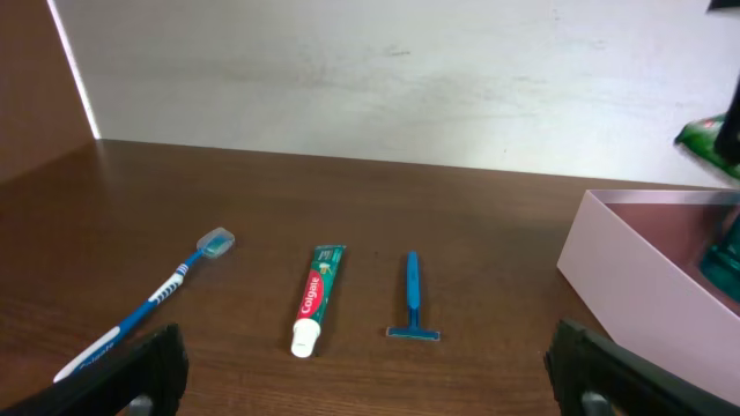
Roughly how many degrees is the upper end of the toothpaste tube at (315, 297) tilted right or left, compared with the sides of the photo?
Right by 16 deg.
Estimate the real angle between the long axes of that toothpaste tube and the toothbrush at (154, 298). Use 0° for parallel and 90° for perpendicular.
11 deg.
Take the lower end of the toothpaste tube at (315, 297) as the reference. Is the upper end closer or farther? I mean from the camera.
Farther.
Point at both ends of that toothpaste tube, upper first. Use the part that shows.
(330, 242) and (299, 357)
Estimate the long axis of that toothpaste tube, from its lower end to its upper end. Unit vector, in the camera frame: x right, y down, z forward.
[0.06, -0.46, 0.88]
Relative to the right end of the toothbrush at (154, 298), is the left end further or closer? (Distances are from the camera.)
Closer.
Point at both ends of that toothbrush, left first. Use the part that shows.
(60, 386) and (227, 230)
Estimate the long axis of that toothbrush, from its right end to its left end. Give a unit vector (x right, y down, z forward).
[-0.25, 0.48, -0.84]
